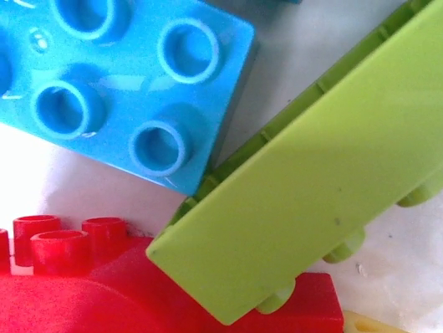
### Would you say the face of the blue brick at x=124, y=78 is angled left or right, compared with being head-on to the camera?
Left

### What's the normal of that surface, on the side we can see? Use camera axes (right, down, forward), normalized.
x=-0.15, y=0.21, z=-0.97

